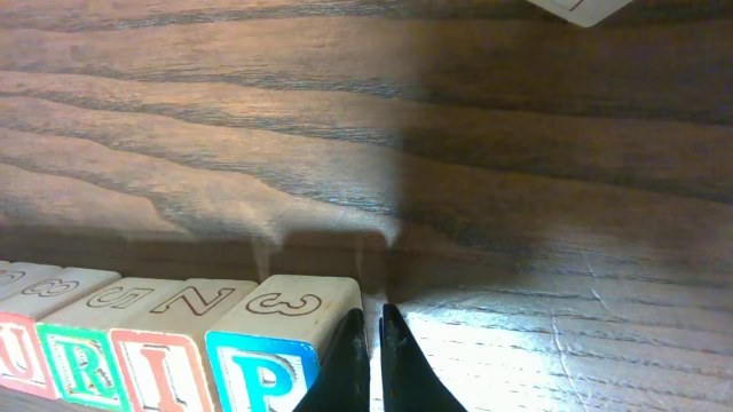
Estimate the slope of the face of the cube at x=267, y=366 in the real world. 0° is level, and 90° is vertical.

3 deg

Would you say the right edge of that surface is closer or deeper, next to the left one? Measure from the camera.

Closer

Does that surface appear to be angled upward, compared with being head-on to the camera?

No

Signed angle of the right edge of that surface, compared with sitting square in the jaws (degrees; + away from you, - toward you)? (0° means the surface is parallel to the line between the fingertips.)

-14

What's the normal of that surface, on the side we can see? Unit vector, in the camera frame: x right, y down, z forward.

(-0.24, 0.27, -0.93)

